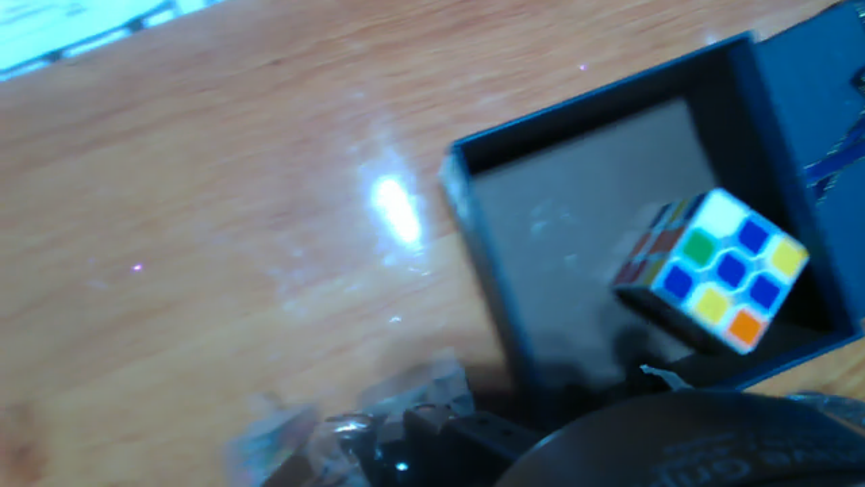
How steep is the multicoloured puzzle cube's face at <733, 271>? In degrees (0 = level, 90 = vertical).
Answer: 0°
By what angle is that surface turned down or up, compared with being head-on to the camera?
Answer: 2° up
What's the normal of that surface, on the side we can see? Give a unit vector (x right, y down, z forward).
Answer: (0.04, -0.07, -1.00)
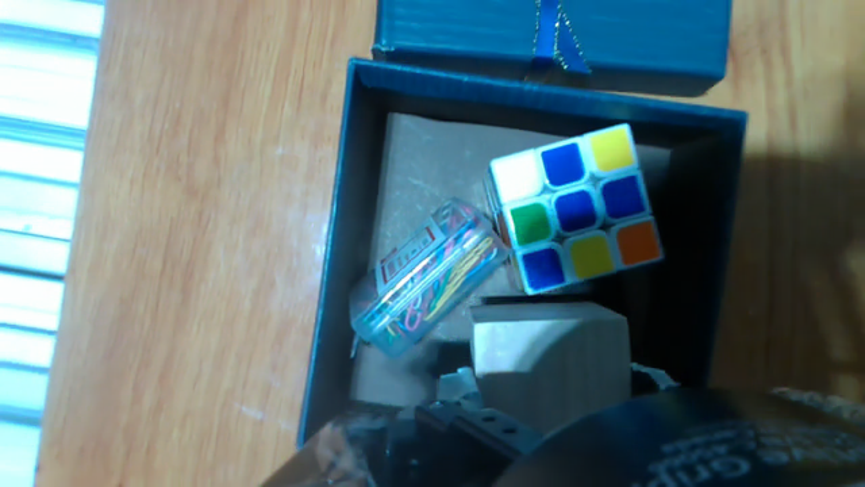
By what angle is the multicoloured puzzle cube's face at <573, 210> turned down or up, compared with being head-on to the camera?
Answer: 3° up
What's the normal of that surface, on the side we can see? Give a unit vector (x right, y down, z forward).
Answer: (-0.05, 0.00, -1.00)
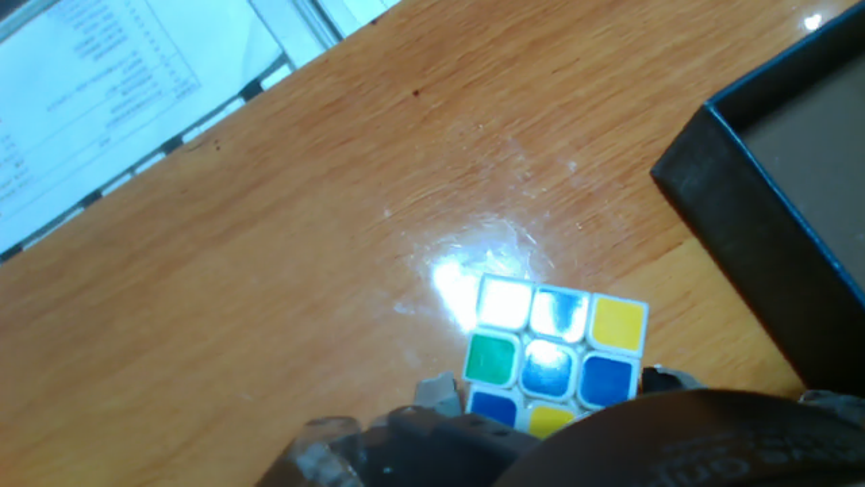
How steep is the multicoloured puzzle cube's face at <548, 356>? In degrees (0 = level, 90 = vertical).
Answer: 1°
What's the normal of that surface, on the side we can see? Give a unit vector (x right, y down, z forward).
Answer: (-0.13, -0.20, -0.97)
